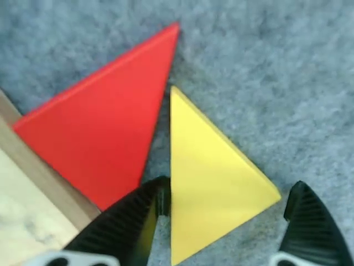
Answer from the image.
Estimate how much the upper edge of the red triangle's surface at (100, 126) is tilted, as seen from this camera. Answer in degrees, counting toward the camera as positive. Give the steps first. Normal (right, down, forward): (-0.01, 0.51, -0.86)
Result: 30
